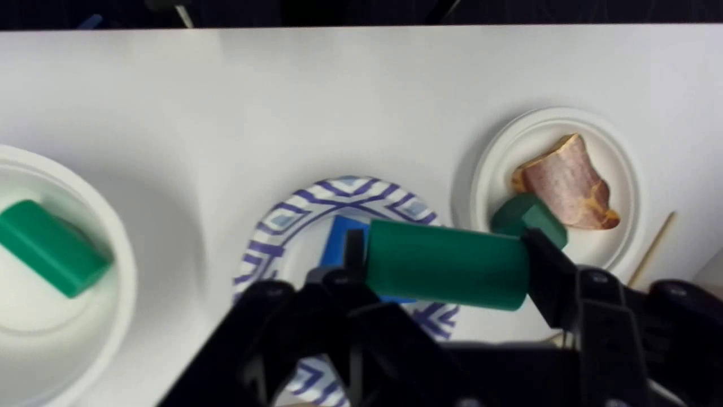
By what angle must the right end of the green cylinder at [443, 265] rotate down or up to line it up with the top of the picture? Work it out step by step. Ends: right [528, 274]; left [365, 256]
Result: turn it up by 6°
